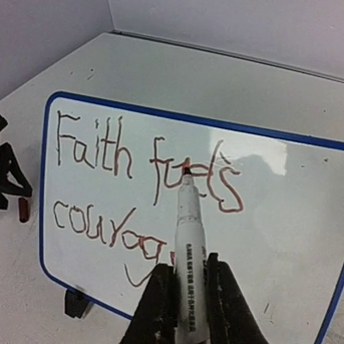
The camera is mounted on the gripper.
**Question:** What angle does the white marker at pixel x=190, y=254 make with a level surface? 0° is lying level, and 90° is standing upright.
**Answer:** 14°

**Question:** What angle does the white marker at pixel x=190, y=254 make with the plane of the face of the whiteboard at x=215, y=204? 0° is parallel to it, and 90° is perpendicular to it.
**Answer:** 62°

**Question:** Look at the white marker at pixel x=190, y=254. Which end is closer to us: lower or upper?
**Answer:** The lower end

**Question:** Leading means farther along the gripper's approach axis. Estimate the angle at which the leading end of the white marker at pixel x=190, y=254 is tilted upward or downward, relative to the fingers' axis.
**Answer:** 4° downward

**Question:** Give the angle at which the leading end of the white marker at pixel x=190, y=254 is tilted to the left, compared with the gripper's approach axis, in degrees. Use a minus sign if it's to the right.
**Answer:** 1

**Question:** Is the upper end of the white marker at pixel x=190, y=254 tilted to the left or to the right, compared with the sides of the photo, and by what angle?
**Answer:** 1° to the left

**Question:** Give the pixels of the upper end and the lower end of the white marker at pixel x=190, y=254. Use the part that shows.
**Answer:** x=188, y=165 and x=192, y=343

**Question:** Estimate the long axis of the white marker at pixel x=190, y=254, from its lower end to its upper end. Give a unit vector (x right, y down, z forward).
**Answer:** x=0.03, y=-0.55, z=0.84

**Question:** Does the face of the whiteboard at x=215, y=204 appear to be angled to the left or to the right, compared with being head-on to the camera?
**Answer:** To the left

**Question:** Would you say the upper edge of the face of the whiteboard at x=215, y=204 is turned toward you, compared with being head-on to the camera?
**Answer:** Yes

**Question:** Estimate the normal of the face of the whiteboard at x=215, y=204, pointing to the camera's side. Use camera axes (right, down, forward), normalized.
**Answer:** x=-0.42, y=0.25, z=-0.87

